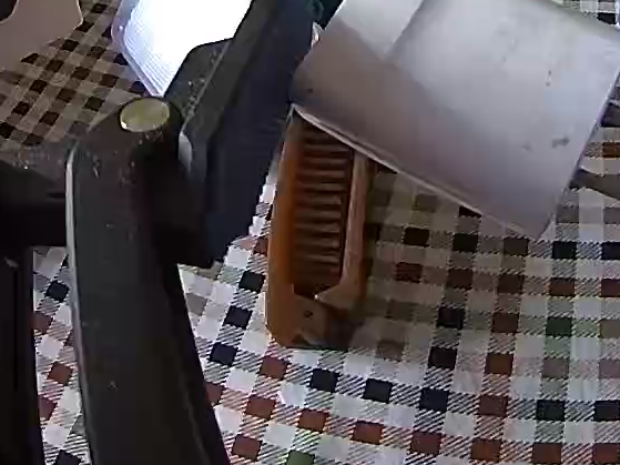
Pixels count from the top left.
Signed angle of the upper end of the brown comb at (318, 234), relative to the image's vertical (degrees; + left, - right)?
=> -5
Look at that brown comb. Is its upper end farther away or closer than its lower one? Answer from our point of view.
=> farther away
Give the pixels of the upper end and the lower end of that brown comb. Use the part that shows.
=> (329, 119) and (310, 348)
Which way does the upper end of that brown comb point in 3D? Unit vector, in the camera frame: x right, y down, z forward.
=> [0.10, -0.86, 0.50]
